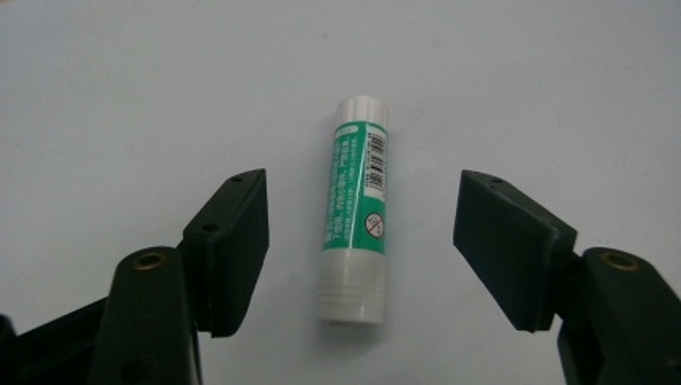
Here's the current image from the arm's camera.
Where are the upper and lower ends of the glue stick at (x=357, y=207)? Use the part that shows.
(x=364, y=96) and (x=349, y=321)
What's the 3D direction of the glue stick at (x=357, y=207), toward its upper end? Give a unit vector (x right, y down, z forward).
(0.08, -0.92, 0.38)
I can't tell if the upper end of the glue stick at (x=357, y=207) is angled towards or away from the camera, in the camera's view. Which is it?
Away
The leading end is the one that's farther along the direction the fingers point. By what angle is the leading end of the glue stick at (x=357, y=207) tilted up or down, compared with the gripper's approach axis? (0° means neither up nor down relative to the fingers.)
Up by 50°
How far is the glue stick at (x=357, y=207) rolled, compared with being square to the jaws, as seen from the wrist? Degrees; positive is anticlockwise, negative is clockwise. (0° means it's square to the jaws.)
-6
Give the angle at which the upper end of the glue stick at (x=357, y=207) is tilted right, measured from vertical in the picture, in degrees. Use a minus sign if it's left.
4
